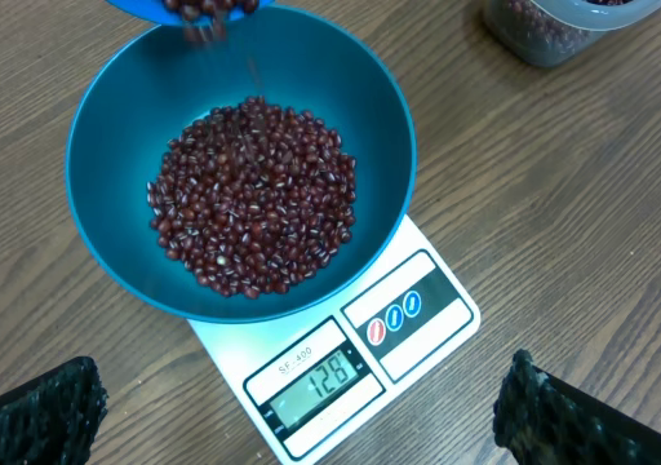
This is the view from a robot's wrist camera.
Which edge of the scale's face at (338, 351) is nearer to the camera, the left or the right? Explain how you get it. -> Normal (right, down, forward): [0.12, -0.19, -0.97]
Result: left
